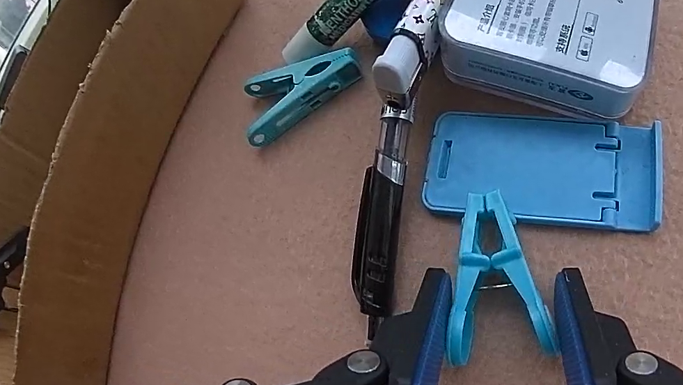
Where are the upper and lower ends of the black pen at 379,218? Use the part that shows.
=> 398,95 and 368,341
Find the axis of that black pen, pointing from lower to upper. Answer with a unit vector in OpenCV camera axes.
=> x=0.15, y=-0.99, z=0.07
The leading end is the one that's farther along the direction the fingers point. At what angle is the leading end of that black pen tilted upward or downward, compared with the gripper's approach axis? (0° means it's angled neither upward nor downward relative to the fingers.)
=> up by 65°
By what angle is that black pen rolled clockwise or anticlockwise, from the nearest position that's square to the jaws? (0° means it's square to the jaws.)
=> clockwise by 6°
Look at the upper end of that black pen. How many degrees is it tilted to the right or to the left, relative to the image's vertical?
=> right by 7°
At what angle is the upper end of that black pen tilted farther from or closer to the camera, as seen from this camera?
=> farther by 1°
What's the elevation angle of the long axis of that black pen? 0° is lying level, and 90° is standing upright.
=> 11°
